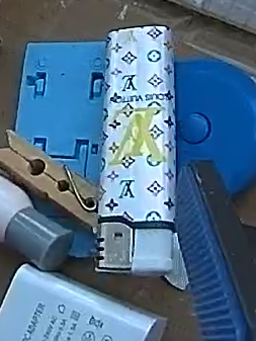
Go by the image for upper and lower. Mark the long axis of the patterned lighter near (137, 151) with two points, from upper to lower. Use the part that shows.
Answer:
(138, 25) and (134, 276)
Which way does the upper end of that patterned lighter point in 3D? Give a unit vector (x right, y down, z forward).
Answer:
[0.02, -0.95, 0.31]
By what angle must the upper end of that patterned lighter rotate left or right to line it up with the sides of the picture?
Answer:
turn it 1 degree left
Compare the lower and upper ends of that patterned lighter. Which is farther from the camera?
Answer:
the upper end
